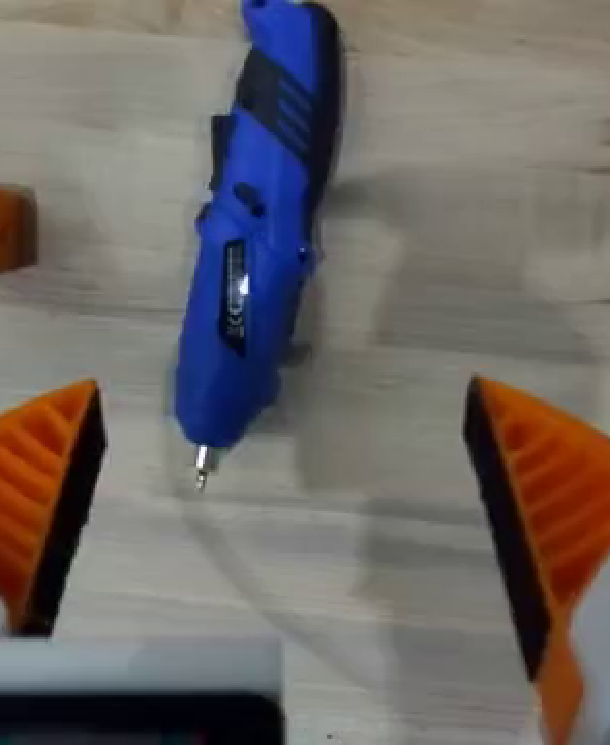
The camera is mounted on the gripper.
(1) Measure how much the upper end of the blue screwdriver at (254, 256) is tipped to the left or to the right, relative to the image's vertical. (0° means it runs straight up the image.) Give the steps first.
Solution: Ends: upper (312, 2); lower (201, 489)
Result: Right by 13°
